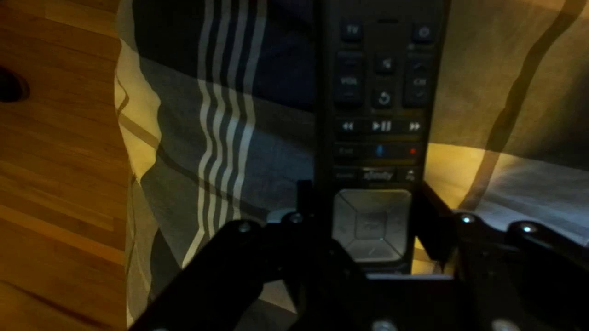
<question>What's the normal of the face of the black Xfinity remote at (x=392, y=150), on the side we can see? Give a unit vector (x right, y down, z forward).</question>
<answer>(0.03, 0.30, -0.95)</answer>
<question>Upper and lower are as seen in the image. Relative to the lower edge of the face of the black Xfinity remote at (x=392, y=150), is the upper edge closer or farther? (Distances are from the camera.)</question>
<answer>Closer.</answer>
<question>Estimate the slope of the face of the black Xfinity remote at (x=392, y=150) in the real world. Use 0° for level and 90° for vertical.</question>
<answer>17°.</answer>
